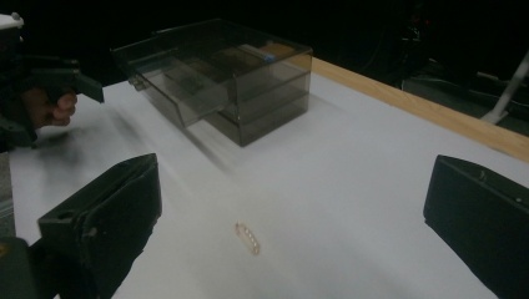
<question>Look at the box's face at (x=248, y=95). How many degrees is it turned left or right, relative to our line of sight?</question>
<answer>right by 40°</answer>
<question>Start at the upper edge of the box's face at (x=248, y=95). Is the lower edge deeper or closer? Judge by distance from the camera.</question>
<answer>deeper</answer>
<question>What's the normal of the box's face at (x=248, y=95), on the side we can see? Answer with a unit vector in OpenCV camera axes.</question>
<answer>x=0.64, y=0.49, z=-0.60</answer>
